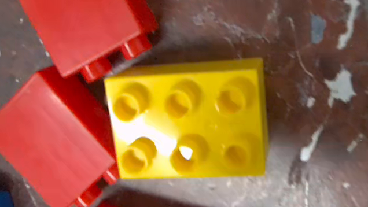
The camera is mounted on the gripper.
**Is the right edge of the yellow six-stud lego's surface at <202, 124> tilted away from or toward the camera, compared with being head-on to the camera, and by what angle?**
14° toward the camera.

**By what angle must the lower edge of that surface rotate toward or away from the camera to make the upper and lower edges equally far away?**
Turn it 19° toward the camera.

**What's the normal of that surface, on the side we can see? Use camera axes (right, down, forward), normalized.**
(-0.27, 0.26, -0.93)

